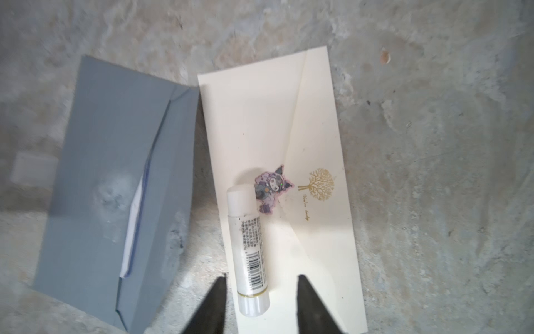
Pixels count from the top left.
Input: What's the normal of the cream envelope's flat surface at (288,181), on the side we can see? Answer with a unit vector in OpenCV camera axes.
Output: (-0.05, -0.03, -1.00)
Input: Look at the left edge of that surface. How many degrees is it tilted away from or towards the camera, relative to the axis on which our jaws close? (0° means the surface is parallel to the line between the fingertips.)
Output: 6 degrees away from the camera
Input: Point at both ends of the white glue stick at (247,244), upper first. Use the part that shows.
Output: (240,184) and (255,316)
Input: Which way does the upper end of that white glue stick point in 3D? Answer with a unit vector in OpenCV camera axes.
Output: (-0.12, -0.99, -0.01)
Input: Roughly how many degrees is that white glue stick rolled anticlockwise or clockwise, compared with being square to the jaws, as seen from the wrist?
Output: 7 degrees anticlockwise
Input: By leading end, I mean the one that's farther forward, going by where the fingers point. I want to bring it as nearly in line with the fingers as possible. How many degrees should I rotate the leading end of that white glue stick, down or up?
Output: turn it 67 degrees down
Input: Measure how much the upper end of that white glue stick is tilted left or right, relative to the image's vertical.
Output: 7 degrees left
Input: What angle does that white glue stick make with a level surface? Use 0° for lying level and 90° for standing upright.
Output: 2 degrees
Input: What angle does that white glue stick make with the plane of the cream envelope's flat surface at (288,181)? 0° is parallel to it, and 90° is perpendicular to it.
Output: 2 degrees
